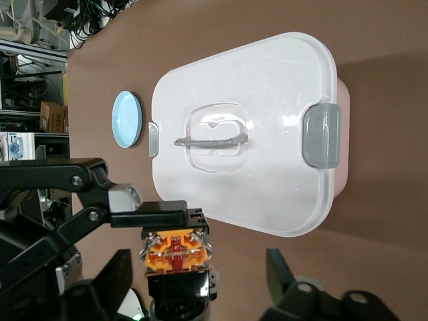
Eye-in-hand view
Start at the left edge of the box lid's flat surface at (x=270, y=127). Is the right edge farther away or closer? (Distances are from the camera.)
closer

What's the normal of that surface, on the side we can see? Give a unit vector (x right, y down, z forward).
[-0.70, 0.04, -0.71]

